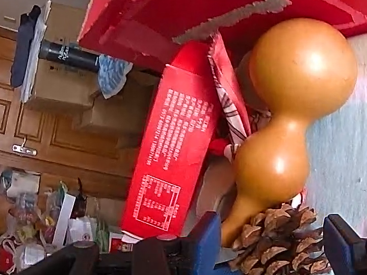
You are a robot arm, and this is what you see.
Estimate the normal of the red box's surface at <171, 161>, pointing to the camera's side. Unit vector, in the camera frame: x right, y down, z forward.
(-0.11, 0.11, -0.99)
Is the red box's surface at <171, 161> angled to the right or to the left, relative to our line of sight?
left
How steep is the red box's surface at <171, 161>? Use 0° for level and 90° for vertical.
62 deg
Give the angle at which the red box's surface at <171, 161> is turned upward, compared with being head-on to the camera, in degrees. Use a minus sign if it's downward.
-10
